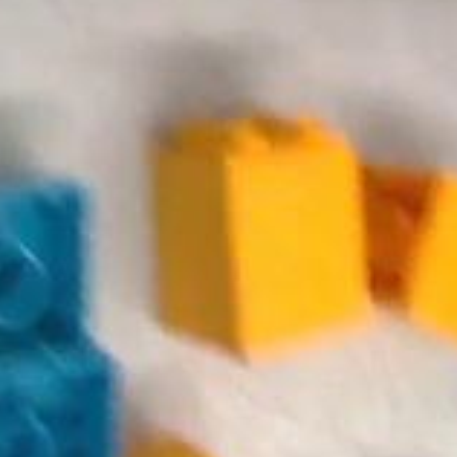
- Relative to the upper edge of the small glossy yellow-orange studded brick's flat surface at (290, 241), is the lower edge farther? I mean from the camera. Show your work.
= Normal (right, down, forward): x=0.54, y=0.13, z=-0.83
Result: Yep.
